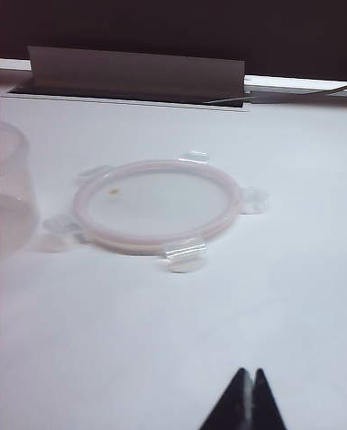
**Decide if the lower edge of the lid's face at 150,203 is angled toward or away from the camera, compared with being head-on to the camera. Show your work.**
Normal (right, down, forward): (-0.05, -0.85, -0.52)
Result: toward

